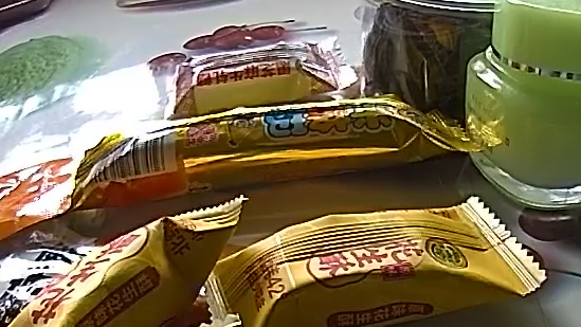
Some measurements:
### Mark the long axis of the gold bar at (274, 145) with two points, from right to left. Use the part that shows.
(490, 130) and (62, 180)

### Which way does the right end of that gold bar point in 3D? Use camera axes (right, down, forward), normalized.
x=0.99, y=-0.10, z=-0.01

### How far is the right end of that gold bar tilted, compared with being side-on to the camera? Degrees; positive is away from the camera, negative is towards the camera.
-2

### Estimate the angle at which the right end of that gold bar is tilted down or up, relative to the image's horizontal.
7° up

